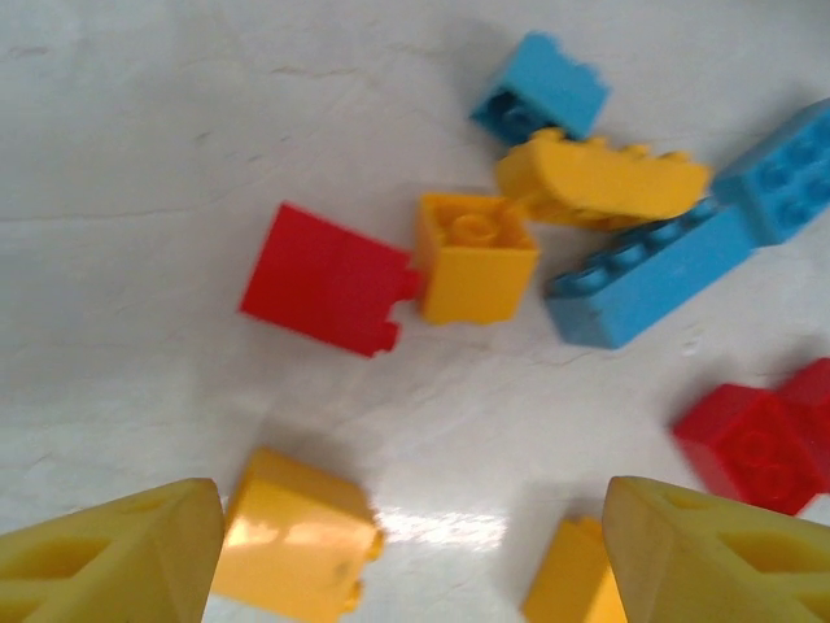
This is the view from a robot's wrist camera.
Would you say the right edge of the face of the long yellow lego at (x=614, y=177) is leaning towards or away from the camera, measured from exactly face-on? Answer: away
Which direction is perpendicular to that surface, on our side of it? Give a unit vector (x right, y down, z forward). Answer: x=0.25, y=0.01, z=-0.97
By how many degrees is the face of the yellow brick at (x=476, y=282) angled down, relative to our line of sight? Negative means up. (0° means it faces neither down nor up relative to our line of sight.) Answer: 40
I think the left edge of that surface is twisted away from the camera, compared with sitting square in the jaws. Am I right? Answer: no
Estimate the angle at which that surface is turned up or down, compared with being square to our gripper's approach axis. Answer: 16° down
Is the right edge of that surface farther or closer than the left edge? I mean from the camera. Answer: farther
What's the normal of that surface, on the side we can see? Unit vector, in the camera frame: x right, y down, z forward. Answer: x=0.19, y=0.66, z=-0.73
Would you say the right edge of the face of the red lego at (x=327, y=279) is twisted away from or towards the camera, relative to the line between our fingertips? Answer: away
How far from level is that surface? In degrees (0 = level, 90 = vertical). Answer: 0°
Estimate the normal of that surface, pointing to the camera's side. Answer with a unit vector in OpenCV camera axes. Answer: x=0.24, y=0.01, z=-0.97
